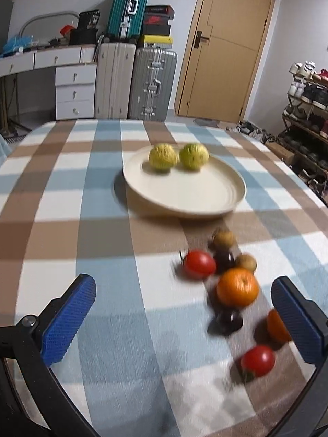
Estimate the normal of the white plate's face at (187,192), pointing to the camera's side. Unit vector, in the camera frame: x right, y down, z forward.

x=0.14, y=-0.71, z=-0.69

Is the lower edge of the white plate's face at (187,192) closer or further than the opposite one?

Closer.

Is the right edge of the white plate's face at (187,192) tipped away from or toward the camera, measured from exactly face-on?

Away.

